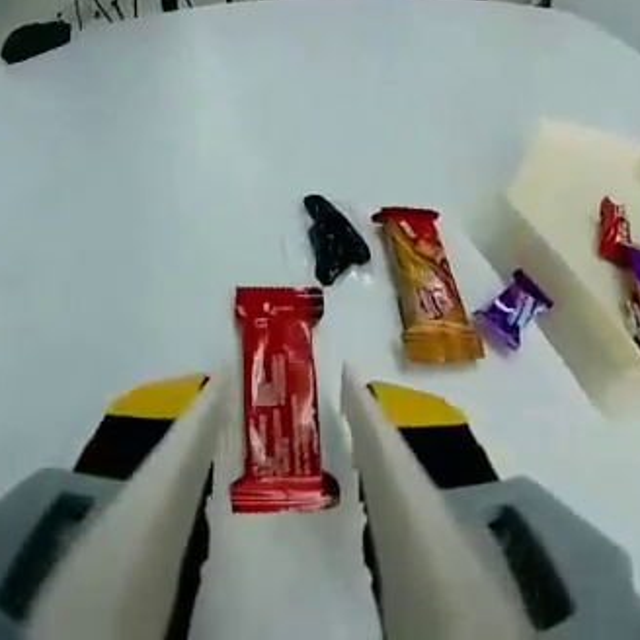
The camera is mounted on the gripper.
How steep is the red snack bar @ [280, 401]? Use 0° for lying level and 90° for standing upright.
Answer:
2 deg
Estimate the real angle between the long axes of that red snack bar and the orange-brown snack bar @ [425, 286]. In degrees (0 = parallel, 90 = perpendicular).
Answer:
4 deg
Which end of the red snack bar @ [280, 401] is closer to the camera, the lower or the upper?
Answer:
lower
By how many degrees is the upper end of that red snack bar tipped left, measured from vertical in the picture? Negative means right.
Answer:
4
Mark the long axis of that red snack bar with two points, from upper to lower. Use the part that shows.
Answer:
[272, 287] and [287, 514]
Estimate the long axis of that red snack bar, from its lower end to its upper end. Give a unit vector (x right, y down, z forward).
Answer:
(-0.12, -0.87, 0.48)
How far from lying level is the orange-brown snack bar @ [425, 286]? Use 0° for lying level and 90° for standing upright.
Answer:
1 deg
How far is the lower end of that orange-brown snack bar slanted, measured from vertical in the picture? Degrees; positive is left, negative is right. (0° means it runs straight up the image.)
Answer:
-14
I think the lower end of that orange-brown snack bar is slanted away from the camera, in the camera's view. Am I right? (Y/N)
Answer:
N
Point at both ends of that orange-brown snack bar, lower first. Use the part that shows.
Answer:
[444, 370] and [402, 202]
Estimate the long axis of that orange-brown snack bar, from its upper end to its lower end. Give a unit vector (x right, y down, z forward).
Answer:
(0.05, 0.86, -0.51)
